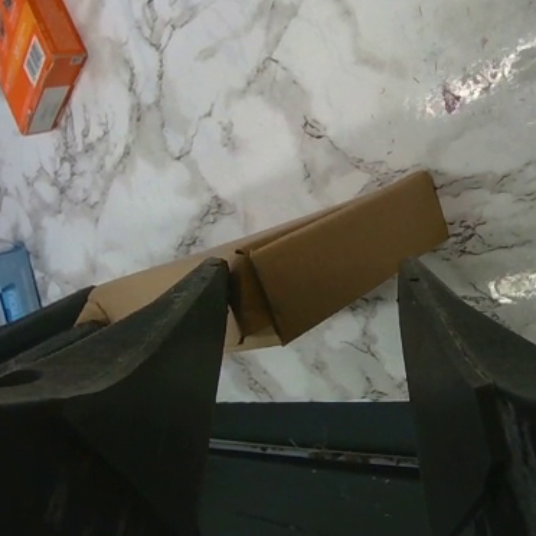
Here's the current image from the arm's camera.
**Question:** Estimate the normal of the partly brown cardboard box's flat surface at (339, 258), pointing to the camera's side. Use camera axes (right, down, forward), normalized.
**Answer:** x=0.57, y=-0.04, z=-0.82

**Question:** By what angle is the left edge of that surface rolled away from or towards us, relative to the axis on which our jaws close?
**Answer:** 42° towards us

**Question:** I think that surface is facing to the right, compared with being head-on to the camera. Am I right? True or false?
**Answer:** true

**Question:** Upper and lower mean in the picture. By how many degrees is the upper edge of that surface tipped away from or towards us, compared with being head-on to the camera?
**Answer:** 4° away from us

